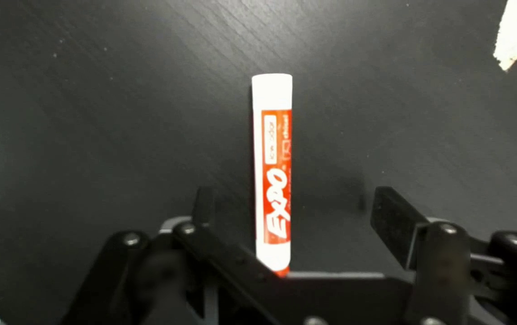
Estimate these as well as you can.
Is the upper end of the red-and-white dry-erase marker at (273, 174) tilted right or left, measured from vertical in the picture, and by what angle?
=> 1 degree left
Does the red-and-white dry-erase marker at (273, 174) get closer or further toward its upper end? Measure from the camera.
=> closer
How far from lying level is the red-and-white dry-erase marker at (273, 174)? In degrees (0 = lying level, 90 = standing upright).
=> 1 degree
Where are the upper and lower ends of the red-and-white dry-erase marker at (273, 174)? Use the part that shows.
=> (272, 73) and (274, 276)
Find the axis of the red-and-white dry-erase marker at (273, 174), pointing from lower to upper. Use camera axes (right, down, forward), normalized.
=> [-0.01, -0.99, -0.11]
